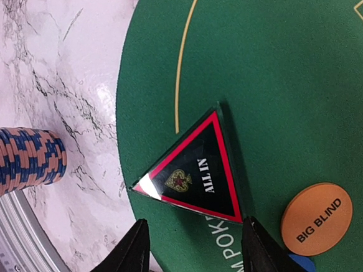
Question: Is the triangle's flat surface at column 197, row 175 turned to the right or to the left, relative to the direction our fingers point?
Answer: to the left

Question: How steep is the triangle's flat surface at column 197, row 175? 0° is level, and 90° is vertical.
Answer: 1 degree

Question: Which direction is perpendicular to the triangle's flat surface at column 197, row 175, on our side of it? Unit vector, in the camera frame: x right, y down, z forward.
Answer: [-0.19, 0.07, -0.98]

